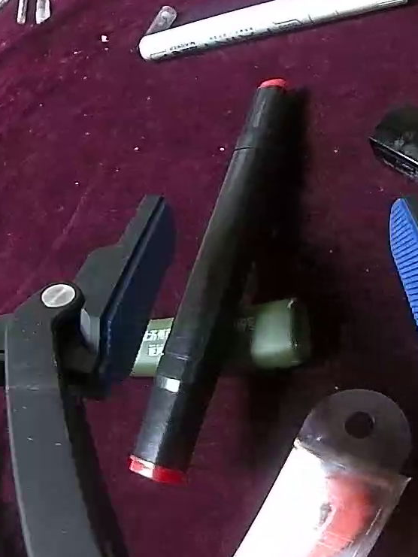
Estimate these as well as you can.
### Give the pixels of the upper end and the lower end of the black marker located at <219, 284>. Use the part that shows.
<287, 82> and <152, 480>

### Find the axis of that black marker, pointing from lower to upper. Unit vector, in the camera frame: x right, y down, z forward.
x=0.31, y=-0.88, z=0.35

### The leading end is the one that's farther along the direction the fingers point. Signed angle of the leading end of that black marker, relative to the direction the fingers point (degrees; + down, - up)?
-28

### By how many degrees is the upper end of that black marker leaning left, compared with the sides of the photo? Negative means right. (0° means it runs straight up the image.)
-19

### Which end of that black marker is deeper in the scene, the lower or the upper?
upper

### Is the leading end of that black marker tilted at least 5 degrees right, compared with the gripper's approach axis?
yes

